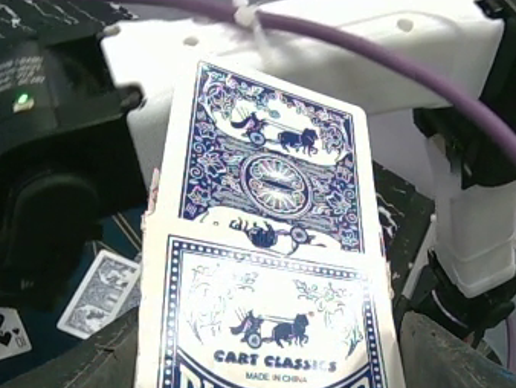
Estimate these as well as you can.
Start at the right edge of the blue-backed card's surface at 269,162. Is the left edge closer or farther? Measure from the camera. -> Closer.
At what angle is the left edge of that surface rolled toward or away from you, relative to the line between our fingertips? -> 24° toward.
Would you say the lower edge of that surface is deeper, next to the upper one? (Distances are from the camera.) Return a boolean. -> False
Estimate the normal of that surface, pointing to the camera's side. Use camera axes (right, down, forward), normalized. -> [0.38, -0.60, -0.70]
